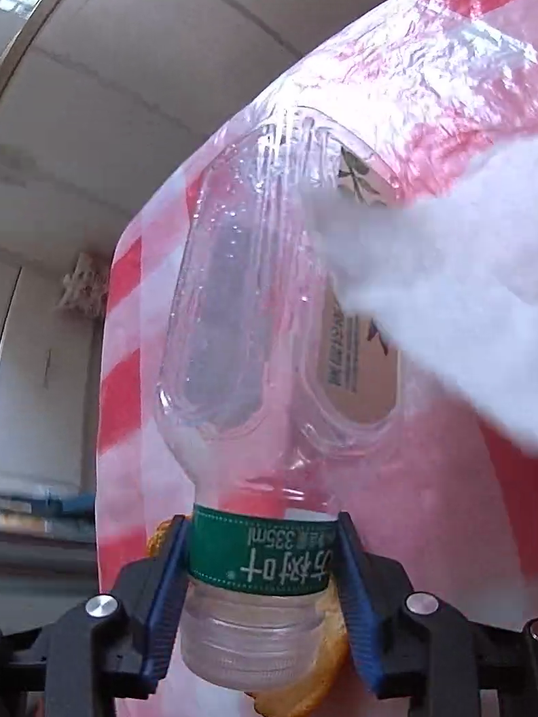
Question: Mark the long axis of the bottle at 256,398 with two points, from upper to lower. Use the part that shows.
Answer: 255,107 and 258,691

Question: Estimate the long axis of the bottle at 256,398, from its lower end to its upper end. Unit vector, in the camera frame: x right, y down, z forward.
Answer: (-0.01, -0.98, 0.22)

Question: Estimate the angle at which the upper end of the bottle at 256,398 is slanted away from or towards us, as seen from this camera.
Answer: 13 deg away.

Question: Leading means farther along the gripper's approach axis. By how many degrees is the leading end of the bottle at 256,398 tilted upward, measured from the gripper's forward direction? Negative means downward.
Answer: 71

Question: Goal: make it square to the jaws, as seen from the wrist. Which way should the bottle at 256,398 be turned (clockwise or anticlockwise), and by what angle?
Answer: Turn it 1 deg clockwise.

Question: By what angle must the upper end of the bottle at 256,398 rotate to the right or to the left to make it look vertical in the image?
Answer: 0 deg.

